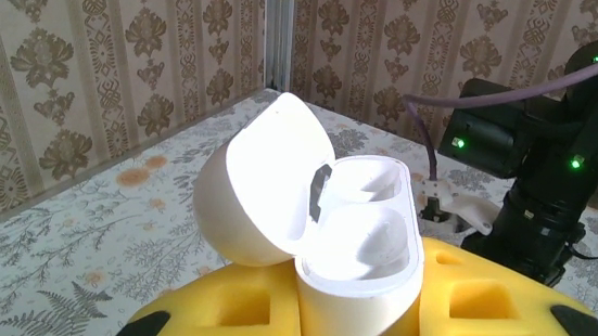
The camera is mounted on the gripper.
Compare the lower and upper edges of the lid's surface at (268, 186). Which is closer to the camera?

The lower edge

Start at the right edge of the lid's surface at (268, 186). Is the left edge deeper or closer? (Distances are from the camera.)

Closer

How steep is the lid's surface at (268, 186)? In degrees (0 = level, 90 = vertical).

52°

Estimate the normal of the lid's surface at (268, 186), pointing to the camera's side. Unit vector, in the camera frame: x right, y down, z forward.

[0.82, -0.47, -0.33]

